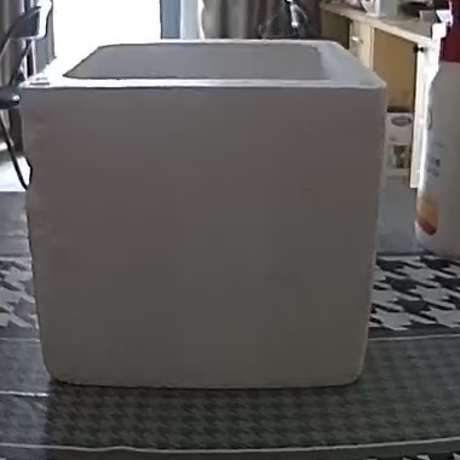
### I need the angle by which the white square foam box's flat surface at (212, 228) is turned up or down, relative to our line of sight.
Down by 21 degrees

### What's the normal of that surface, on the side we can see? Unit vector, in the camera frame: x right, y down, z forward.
x=0.01, y=0.37, z=-0.93

